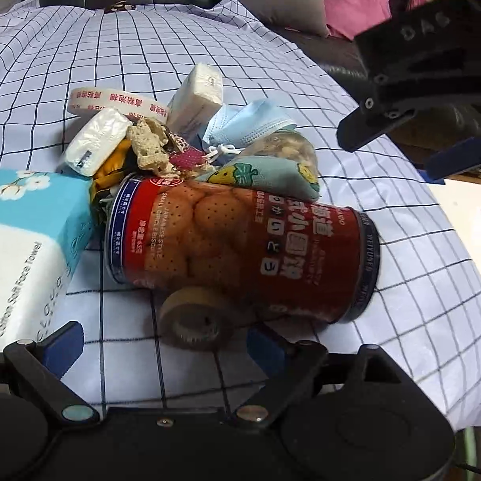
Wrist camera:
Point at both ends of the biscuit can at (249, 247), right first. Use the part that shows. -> (377, 278) and (118, 219)
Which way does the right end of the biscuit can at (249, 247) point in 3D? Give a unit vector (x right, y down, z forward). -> (0.98, 0.21, 0.02)
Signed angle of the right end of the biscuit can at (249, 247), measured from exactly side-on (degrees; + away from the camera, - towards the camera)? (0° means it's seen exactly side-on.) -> 4
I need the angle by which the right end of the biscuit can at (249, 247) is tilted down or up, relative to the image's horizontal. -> 13° down
